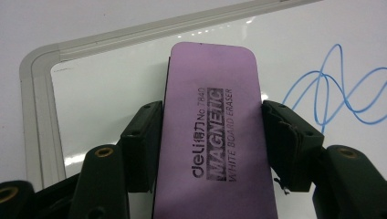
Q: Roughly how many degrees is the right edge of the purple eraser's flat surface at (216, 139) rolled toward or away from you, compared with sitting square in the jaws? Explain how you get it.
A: Normal (right, down, forward): [0.06, -0.44, -0.90]
Line between the fingertips: [1.00, 0.00, 0.00]
Result: 4 degrees away from me
